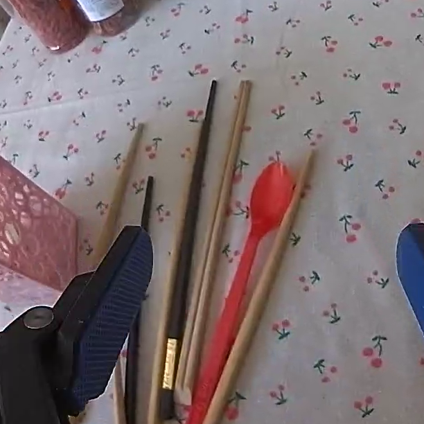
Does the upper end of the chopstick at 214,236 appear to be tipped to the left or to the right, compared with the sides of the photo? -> right
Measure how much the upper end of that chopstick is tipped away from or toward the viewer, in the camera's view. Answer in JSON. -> {"direction": "away", "degrees": 18}
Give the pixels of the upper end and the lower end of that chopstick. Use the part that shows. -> 248,80 and 184,392
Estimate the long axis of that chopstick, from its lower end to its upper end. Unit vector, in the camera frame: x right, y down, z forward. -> [0.21, -0.93, 0.32]
